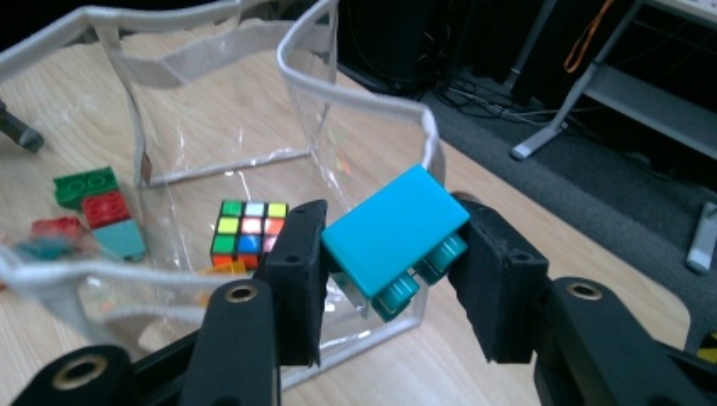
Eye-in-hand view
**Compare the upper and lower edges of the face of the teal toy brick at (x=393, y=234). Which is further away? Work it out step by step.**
Normal (right, down, forward): (-0.02, -0.42, -0.91)
Result: upper

